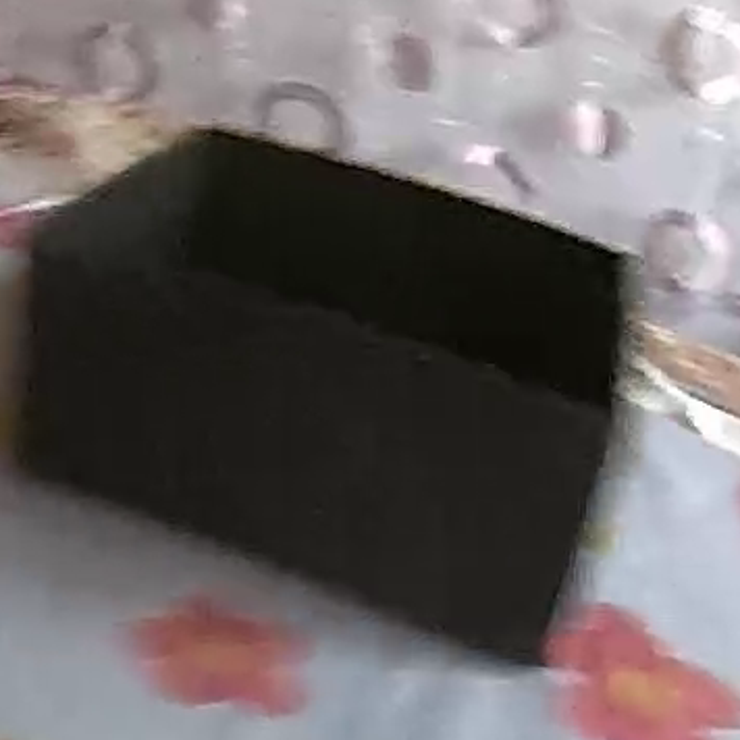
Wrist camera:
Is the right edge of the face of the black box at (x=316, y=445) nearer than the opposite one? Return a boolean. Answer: True
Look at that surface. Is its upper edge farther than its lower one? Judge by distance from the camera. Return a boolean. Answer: False
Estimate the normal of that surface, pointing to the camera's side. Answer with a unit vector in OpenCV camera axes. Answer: (-0.22, 0.35, -0.91)
